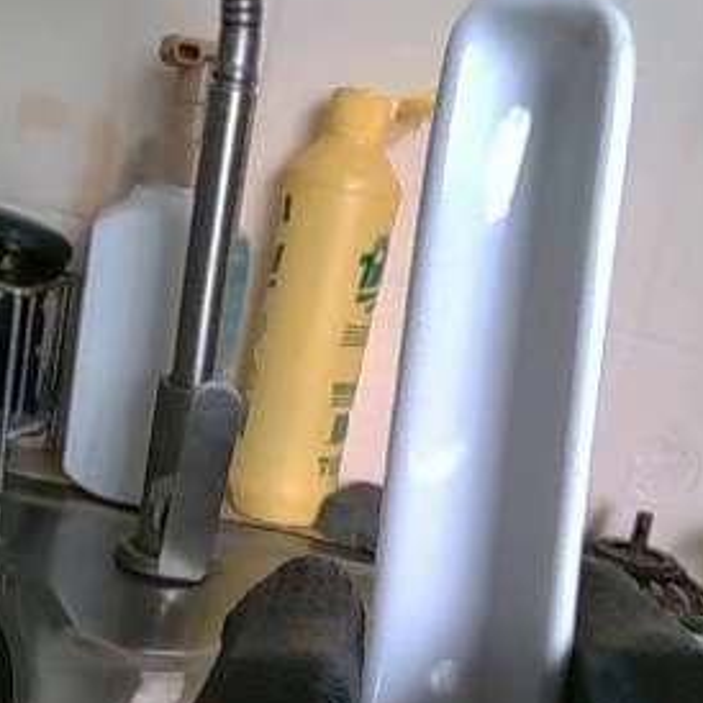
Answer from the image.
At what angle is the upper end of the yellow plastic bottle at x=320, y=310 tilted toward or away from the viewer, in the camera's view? 2° toward the viewer
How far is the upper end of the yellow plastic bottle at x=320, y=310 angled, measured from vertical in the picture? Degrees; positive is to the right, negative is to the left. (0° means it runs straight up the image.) 12
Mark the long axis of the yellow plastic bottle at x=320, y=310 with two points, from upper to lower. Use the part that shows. x=368, y=81 and x=275, y=523
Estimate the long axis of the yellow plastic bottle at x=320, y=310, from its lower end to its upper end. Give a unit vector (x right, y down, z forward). [0.21, -0.97, -0.07]
